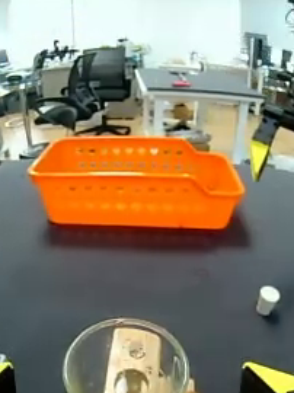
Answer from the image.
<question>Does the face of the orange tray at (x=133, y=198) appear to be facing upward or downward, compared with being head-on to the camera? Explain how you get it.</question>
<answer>Normal (right, down, forward): [-0.04, 0.62, -0.79]
Result: downward</answer>
